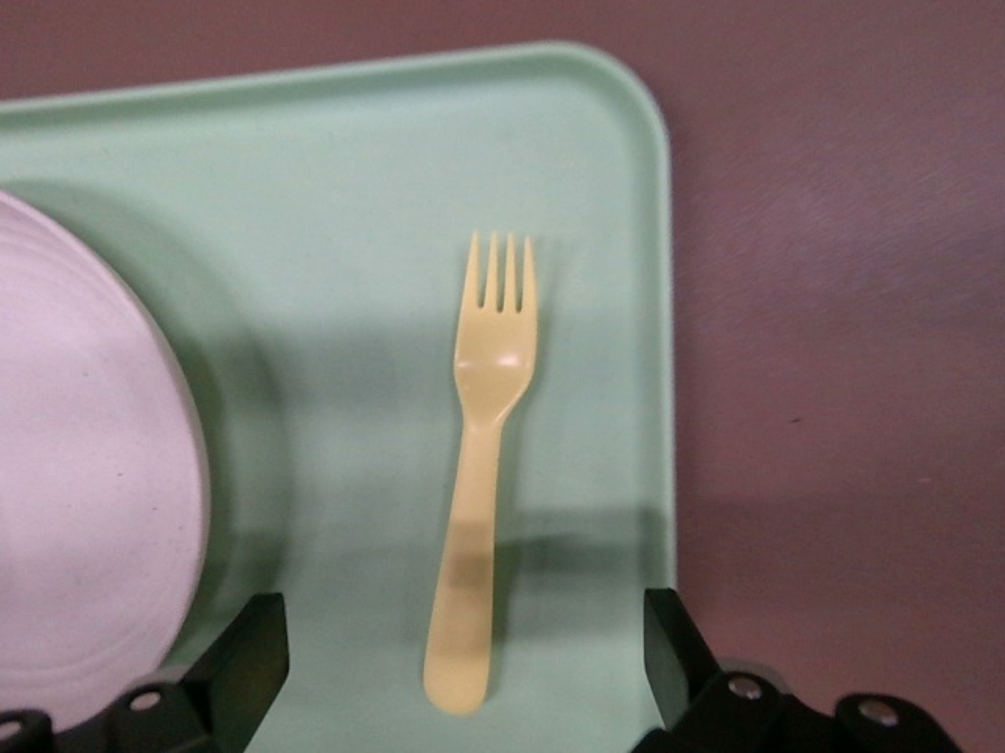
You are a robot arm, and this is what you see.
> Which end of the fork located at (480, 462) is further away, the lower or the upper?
Lower.
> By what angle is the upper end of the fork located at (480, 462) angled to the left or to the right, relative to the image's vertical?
8 deg right.
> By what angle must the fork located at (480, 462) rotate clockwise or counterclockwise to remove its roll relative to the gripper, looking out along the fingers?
Turn it 8 deg CCW.
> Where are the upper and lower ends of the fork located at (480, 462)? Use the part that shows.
(510, 234) and (446, 713)
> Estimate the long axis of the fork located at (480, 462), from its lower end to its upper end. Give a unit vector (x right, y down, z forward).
(0.13, -0.99, -0.08)
